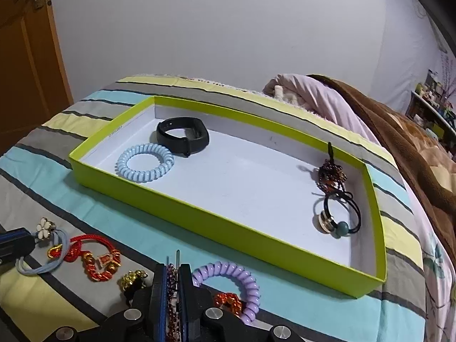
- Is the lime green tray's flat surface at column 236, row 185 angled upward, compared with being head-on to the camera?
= Yep.
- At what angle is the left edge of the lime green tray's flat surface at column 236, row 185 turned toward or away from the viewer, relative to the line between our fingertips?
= 2 degrees away from the viewer.
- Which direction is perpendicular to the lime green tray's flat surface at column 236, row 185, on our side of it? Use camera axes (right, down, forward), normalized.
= [0.16, -0.75, -0.64]
